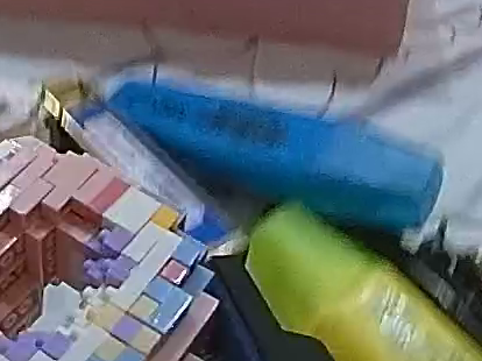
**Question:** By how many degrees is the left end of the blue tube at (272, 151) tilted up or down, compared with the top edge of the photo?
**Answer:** 18° up.

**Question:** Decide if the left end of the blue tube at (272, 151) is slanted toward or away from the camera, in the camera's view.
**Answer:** Away.

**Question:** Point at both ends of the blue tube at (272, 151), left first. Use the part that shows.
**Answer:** (106, 98) and (435, 204)

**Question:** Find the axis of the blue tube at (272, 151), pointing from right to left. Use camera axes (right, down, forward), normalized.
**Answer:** (-0.85, -0.30, 0.44)

